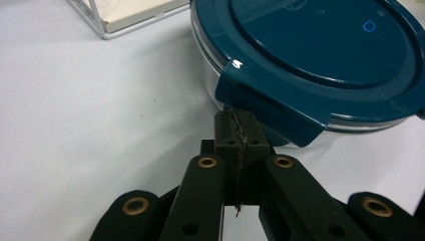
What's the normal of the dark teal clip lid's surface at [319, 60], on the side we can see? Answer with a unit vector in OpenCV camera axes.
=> (0.10, -0.41, -0.90)
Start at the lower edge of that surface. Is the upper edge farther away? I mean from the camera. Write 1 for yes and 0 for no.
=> 1
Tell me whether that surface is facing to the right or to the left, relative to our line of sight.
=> To the right.
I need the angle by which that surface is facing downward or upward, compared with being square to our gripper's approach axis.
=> 42 degrees upward.
